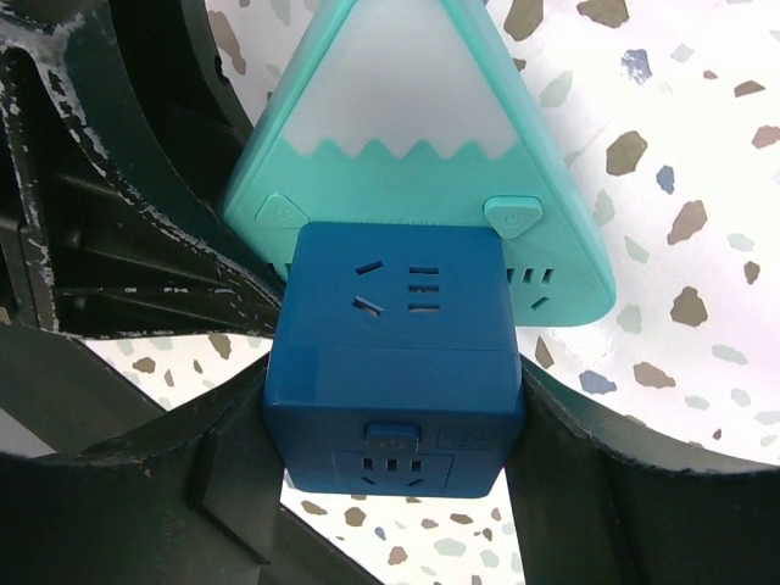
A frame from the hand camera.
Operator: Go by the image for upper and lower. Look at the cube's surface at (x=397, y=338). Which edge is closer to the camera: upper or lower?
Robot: lower
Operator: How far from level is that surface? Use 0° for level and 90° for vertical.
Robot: 62°
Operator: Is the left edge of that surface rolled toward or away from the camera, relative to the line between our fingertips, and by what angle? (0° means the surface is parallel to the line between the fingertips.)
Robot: 1° toward
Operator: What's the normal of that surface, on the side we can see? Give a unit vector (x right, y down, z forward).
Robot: x=0.00, y=-0.64, z=-0.77
